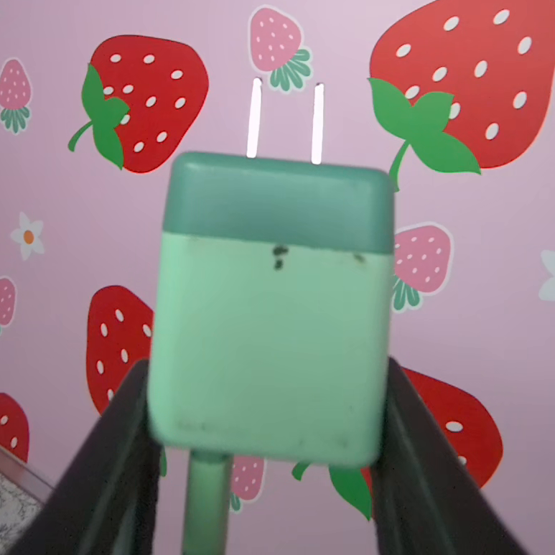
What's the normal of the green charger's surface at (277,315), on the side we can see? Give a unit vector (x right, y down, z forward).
x=-0.02, y=0.18, z=-0.98

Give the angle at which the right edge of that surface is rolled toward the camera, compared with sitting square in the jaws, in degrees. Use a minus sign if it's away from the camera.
3

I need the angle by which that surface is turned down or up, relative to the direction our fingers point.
Up by 34°.

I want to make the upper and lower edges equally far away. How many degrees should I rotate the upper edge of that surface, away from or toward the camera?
Turn it away from the camera by 14°.

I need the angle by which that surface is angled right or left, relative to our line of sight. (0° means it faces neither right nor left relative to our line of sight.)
Left by 1°.

